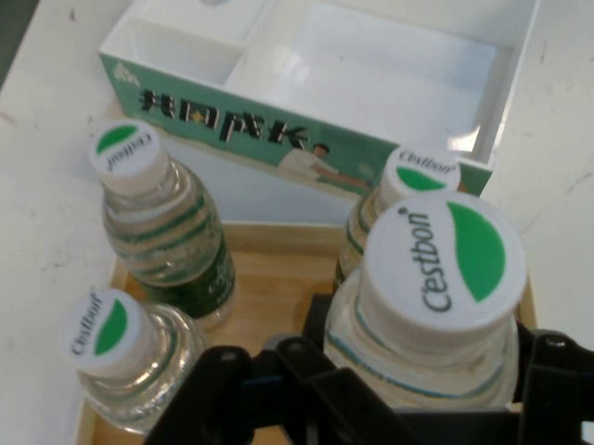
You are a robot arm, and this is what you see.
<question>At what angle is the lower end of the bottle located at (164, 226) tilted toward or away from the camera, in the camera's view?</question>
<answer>away from the camera by 53 degrees</answer>
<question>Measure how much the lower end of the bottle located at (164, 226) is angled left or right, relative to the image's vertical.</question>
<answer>right by 29 degrees</answer>
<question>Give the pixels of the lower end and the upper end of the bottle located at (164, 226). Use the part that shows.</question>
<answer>(218, 323) and (108, 125)</answer>
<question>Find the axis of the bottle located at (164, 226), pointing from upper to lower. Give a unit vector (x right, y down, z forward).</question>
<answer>(0.12, 0.57, 0.81)</answer>
